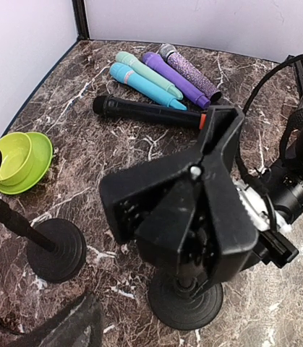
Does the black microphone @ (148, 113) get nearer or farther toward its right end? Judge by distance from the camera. nearer
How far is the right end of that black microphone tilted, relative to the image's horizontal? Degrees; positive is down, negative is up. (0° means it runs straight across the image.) 9
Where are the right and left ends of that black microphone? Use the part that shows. (204, 123) and (92, 104)
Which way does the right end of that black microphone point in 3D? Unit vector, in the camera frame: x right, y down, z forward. [0.97, 0.18, -0.13]
